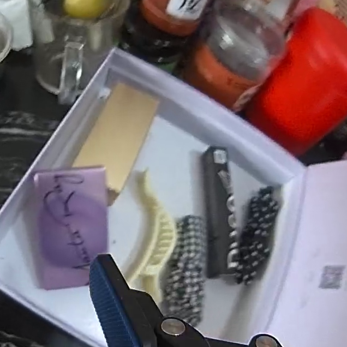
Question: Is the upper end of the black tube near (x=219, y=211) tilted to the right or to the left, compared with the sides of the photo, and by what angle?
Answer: Left by 5 degrees.

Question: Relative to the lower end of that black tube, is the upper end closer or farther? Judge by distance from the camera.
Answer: Farther.

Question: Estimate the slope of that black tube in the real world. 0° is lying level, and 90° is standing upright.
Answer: 1 degree.

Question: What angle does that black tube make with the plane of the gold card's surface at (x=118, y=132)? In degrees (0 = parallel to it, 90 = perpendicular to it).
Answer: 1 degree.

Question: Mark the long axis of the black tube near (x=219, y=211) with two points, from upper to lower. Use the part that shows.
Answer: (x=211, y=146) and (x=222, y=277)

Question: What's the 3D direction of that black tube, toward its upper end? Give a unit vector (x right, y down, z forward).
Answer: (-0.08, -0.91, 0.41)

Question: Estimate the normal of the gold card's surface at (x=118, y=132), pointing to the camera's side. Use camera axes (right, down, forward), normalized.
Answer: (0.36, -0.40, -0.85)

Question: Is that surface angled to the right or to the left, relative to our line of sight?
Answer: Right.

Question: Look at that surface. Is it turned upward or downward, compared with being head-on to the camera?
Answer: Up.

